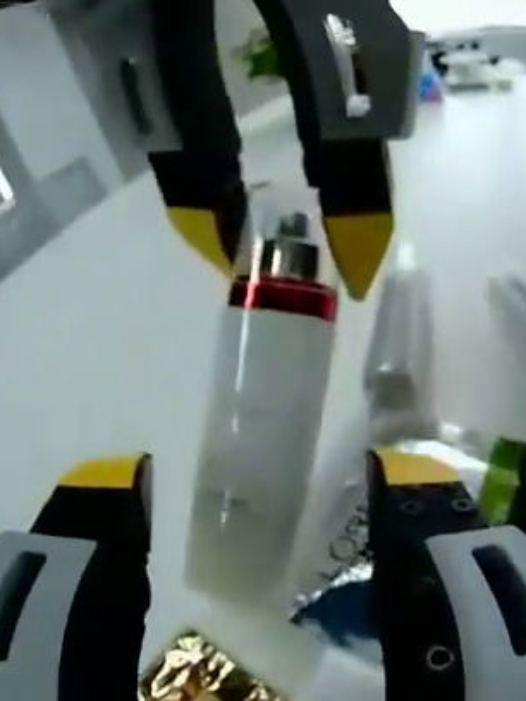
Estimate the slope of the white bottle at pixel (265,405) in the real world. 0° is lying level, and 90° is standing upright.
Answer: 37°.
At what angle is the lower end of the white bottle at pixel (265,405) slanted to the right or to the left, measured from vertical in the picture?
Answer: 8° to the left.
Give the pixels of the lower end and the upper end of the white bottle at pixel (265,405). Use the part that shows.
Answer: (232,604) and (291,201)
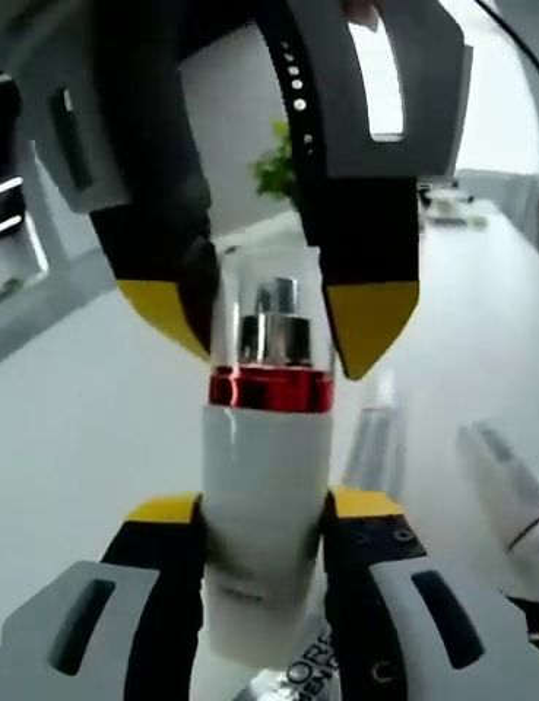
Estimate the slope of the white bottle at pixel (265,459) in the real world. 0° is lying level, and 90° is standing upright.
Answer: 49°.
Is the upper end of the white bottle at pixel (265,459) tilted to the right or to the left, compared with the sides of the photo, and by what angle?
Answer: 3° to the right.
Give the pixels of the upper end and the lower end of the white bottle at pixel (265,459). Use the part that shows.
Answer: (273,247) and (250,666)
